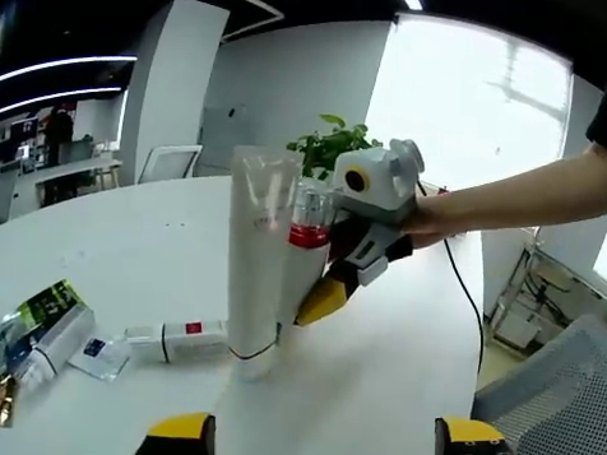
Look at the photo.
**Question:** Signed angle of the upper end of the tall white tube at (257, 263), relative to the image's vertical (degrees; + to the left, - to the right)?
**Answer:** -4

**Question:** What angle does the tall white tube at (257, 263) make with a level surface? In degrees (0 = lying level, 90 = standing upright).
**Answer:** 88°

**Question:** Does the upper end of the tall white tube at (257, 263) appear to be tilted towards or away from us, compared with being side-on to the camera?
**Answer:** towards us

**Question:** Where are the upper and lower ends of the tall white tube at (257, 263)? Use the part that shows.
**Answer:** (270, 148) and (252, 379)

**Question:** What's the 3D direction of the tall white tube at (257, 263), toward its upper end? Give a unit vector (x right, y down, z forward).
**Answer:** [0.15, -0.95, -0.27]

